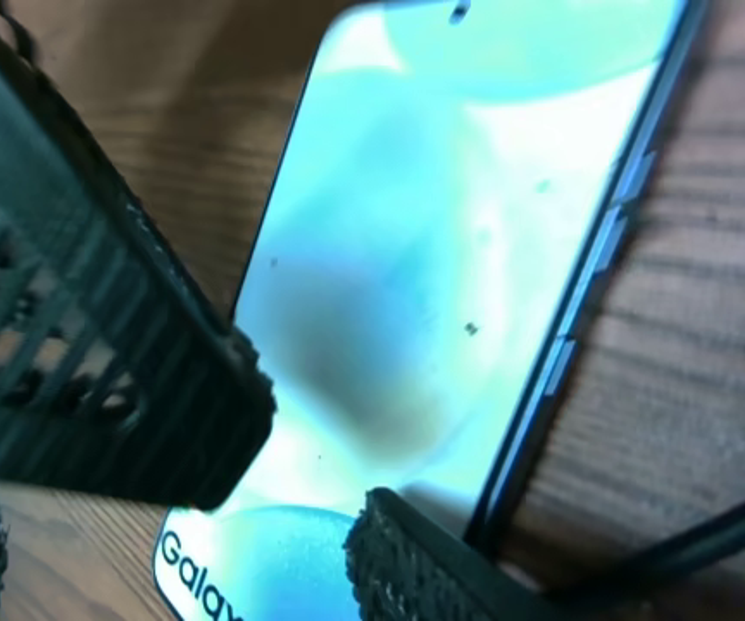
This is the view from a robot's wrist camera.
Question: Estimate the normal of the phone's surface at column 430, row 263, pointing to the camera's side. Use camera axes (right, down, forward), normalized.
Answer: [-0.49, -0.13, -0.86]

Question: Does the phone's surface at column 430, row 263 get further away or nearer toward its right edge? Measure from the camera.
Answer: Nearer

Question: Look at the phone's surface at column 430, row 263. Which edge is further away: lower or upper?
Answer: The upper edge

